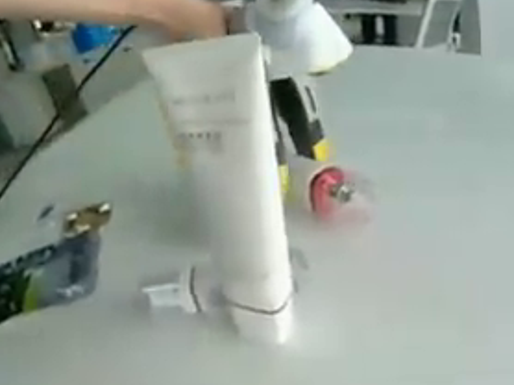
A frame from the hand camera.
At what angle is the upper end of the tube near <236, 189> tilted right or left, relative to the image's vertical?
Left by 13°
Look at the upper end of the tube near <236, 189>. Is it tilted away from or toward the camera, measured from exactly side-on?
Toward
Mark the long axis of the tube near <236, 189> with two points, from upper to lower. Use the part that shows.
<198, 37> and <267, 344>
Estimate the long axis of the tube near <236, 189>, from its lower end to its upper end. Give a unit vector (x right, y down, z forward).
[-0.16, -0.88, -0.45]
